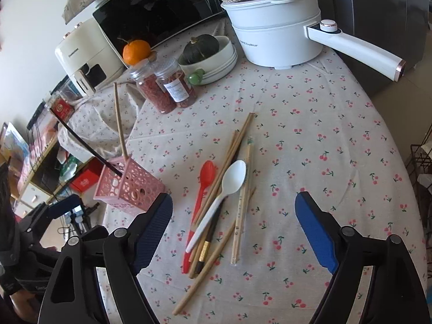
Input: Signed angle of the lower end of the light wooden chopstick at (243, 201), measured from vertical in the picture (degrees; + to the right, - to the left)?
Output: -9
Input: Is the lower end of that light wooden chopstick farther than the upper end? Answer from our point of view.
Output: no
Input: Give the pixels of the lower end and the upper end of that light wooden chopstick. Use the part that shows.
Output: (232, 264) and (252, 137)
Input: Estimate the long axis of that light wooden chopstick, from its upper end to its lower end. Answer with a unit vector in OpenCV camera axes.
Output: x=-0.22, y=0.84, z=-0.49
